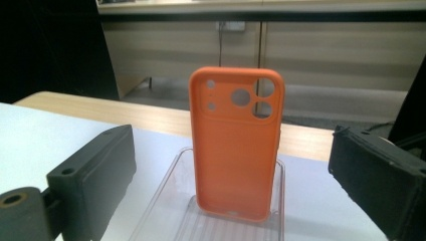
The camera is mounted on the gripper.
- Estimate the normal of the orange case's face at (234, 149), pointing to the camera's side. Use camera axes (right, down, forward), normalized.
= [-0.23, 0.40, -0.89]
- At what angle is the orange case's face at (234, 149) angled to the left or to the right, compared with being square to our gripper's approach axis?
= left by 14 degrees
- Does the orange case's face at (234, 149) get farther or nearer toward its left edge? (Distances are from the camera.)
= farther
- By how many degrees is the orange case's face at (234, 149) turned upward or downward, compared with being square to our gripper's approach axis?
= down by 6 degrees
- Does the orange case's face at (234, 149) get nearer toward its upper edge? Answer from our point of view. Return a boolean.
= true
